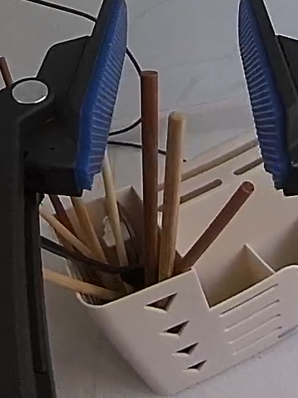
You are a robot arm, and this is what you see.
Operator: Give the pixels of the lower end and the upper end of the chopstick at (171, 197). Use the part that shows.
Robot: (164, 280) and (178, 112)
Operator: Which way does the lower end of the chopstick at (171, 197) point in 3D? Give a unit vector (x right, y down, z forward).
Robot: [-0.04, 0.77, 0.63]
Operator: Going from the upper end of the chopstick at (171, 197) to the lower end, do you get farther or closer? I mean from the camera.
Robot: farther
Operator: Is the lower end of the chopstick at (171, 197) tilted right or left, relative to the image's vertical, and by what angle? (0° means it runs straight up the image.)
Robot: left by 4 degrees
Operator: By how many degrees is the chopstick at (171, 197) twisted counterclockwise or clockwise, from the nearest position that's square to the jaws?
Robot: clockwise by 4 degrees
